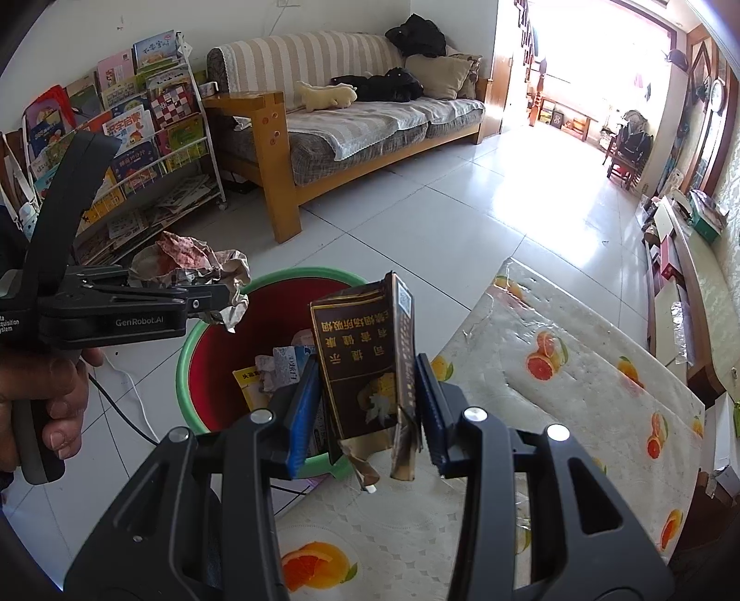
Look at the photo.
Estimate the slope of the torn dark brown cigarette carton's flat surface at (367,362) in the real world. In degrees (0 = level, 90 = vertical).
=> 15 deg
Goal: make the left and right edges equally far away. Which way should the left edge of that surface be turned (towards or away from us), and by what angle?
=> turn it towards us by 3 deg
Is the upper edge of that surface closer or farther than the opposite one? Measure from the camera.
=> farther
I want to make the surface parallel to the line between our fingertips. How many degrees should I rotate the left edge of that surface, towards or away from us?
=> turn it towards us by 3 deg
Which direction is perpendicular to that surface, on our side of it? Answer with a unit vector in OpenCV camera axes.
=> x=-0.04, y=-0.42, z=-0.91
